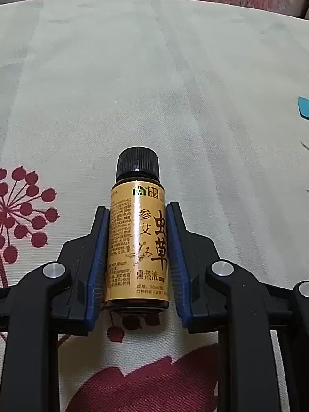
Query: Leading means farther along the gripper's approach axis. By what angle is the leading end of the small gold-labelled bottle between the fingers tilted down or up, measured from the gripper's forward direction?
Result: 32 degrees up
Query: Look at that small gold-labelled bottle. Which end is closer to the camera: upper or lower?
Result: the lower end
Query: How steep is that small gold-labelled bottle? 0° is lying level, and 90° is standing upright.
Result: 2 degrees
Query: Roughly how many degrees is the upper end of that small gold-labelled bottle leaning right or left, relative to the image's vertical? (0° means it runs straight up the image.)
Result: 2 degrees right
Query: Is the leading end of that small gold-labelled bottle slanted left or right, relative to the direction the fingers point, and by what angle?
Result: 2 degrees right
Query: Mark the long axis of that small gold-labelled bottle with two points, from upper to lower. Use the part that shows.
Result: <139, 146> and <133, 314>
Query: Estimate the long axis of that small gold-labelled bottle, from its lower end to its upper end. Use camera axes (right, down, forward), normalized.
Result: (0.00, -0.87, 0.50)
